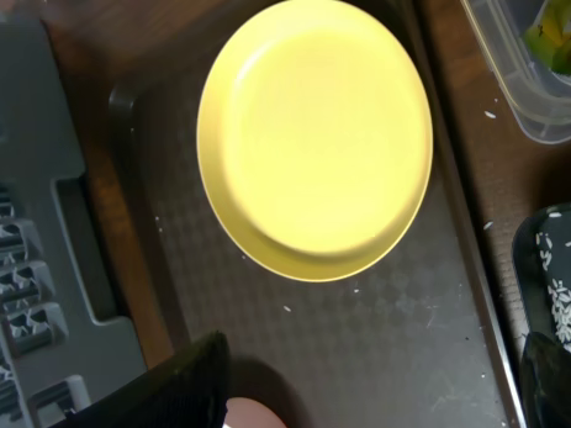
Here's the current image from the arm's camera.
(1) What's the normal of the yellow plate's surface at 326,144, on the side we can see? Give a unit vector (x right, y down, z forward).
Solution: (-0.59, 0.15, -0.79)
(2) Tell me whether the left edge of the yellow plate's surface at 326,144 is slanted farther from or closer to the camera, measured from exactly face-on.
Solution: farther
